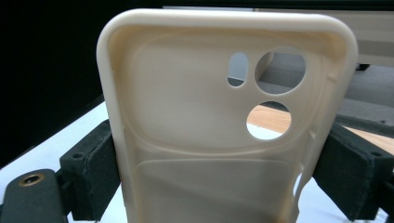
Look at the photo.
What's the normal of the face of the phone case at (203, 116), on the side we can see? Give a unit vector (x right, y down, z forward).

x=-0.04, y=0.37, z=-0.93

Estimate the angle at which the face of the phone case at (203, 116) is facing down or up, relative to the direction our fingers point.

4° down

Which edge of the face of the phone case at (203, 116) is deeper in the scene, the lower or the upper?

The lower edge

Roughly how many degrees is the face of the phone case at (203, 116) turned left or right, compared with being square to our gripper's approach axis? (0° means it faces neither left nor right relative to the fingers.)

2° left

